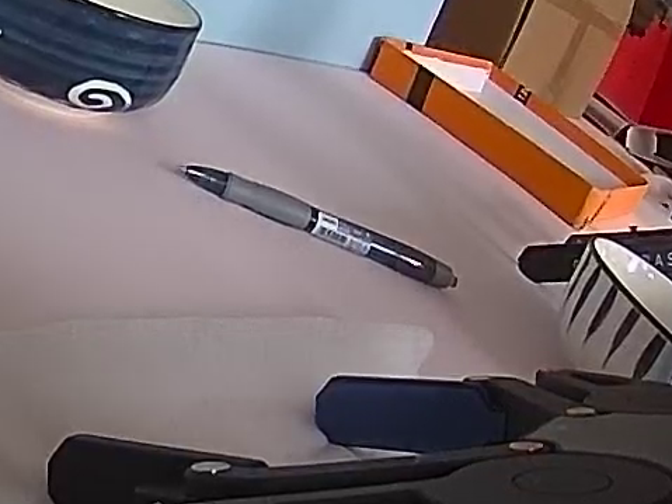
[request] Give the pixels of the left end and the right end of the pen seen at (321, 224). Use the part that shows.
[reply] (184, 169) and (455, 282)
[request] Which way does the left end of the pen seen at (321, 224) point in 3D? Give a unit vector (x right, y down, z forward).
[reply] (-0.83, -0.31, -0.46)
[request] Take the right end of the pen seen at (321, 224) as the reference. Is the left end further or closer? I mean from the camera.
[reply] Closer.
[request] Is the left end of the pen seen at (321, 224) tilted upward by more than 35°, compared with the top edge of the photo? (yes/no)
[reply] No.
